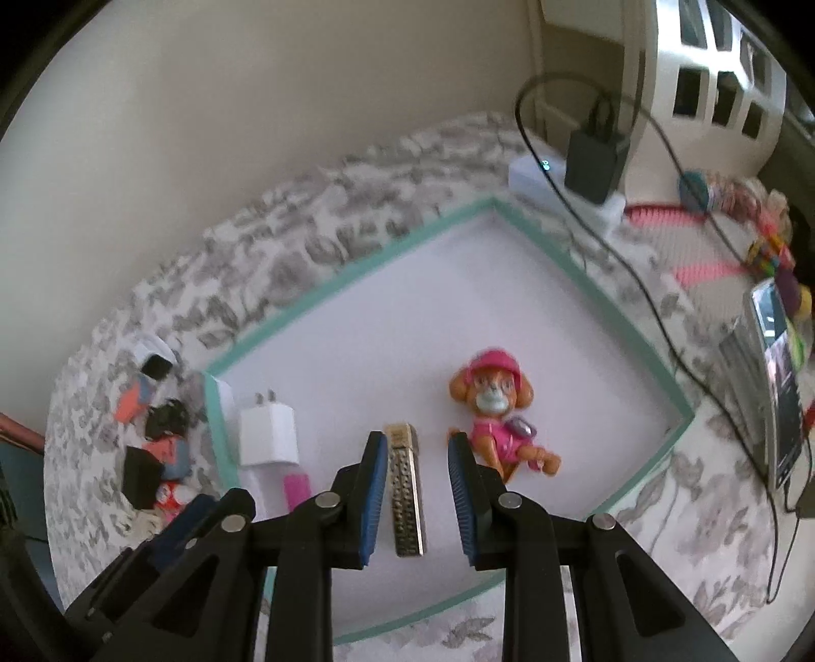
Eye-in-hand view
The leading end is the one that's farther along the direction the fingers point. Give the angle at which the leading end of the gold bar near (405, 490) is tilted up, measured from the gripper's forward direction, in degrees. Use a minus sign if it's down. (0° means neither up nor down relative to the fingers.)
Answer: 50
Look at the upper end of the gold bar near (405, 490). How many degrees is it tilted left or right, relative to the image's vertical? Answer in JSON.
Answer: {"direction": "left", "degrees": 3}
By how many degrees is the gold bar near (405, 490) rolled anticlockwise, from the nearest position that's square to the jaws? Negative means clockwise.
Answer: 5
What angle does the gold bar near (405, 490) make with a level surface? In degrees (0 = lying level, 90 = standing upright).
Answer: 1 degree
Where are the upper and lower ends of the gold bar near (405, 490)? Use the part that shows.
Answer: (402, 423) and (410, 557)
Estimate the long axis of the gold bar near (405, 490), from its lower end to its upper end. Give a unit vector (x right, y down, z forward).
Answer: x=-0.05, y=-0.86, z=0.50
